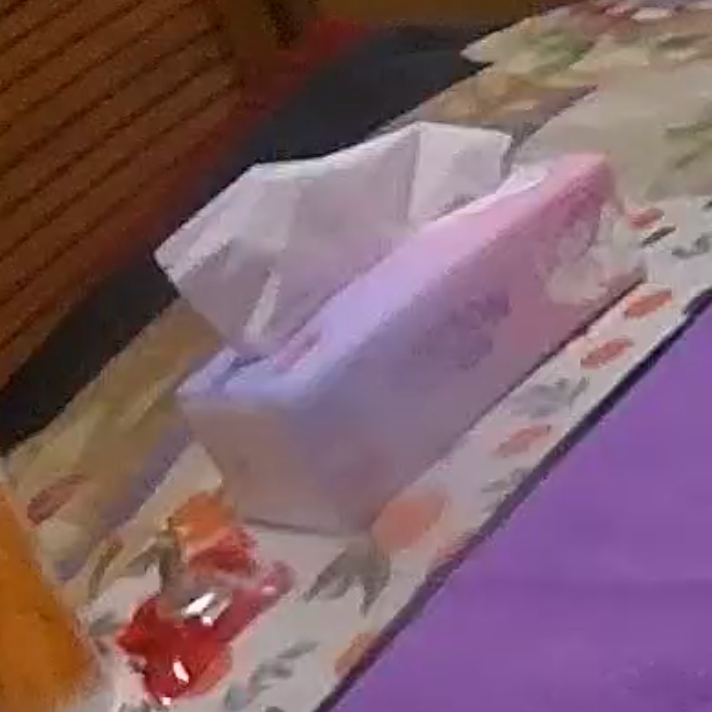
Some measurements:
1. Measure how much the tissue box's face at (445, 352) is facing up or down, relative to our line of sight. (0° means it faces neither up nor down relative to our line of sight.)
2 degrees down
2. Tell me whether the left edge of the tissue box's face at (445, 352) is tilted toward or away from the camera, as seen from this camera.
Toward the camera
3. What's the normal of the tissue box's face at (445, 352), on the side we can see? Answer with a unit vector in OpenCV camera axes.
(0.51, 0.03, -0.86)
